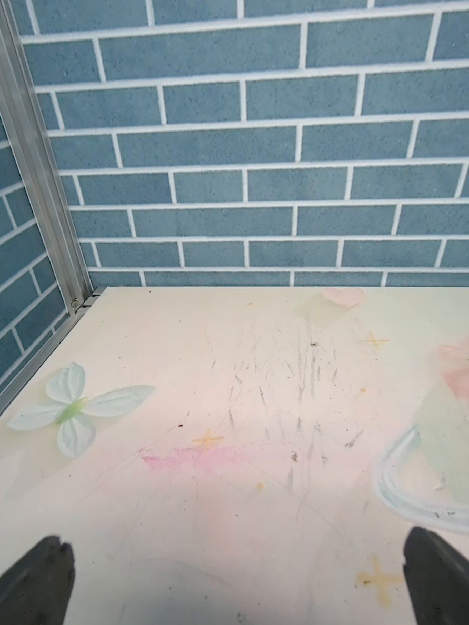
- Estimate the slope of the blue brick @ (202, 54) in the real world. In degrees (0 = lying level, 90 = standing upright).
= 1 degree
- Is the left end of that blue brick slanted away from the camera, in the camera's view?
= Yep
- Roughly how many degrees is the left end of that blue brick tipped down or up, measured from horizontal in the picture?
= 5 degrees down
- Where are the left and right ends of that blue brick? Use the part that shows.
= (103, 63) and (299, 45)
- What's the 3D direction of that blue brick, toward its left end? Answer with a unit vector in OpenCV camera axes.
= [-0.99, 0.00, 0.14]
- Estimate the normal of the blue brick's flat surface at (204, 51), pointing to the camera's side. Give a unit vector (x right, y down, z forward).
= [-0.12, 0.51, -0.85]
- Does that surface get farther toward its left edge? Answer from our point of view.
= Yep
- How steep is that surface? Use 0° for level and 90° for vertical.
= 90 degrees
